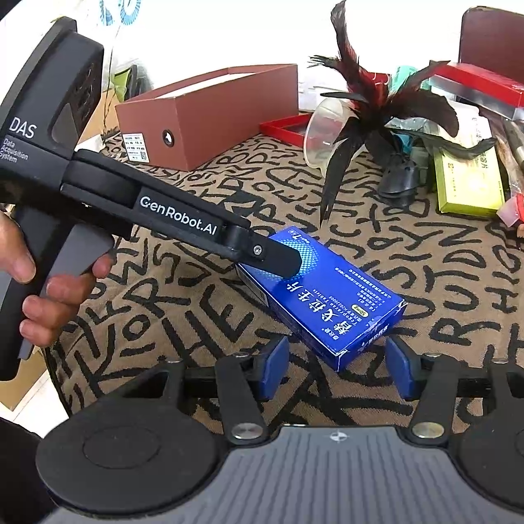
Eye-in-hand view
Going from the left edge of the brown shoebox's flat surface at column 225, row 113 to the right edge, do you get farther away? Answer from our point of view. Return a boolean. true
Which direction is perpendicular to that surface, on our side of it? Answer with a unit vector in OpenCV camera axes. [0.80, 0.32, -0.51]
